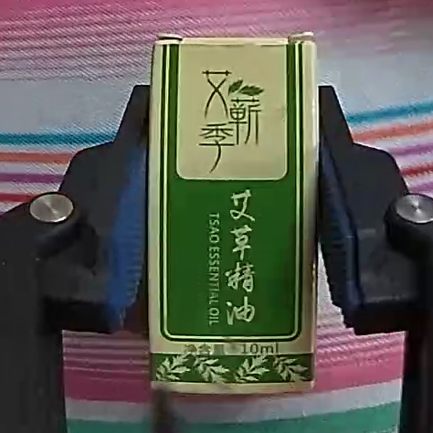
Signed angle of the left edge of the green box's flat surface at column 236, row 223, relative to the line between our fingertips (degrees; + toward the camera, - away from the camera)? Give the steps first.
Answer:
Normal (right, down, forward): [-0.04, 0.12, -0.99]
Line between the fingertips: [1.00, 0.01, -0.02]
Result: -1
